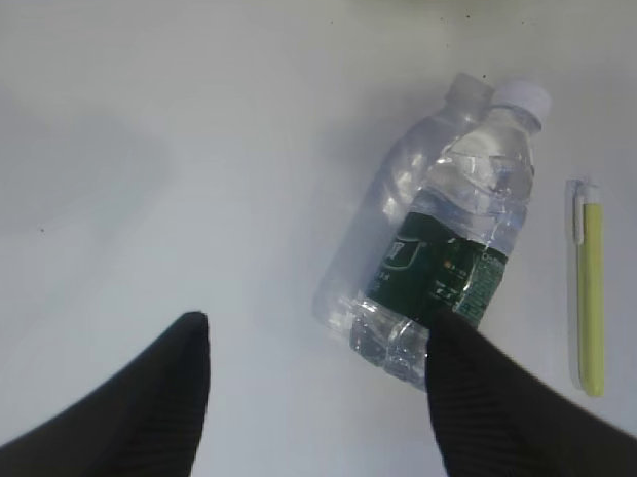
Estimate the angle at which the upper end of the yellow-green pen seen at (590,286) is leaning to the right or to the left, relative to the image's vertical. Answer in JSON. {"direction": "left", "degrees": 1}
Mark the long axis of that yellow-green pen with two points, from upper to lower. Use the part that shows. (588,181) and (592,395)
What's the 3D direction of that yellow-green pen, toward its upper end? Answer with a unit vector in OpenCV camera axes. x=0.02, y=-1.00, z=0.01
